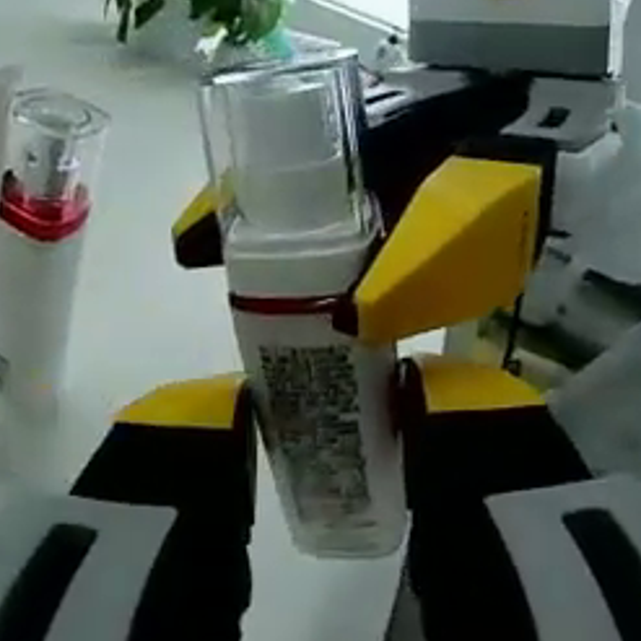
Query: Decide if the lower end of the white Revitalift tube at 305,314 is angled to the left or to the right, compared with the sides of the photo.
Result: Right
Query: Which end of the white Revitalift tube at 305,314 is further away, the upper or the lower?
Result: The lower end
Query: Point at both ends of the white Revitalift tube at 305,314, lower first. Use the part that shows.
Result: 352,559 and 265,62
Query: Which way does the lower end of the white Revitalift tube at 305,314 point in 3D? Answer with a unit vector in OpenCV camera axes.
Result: [0.14, 0.90, 0.42]
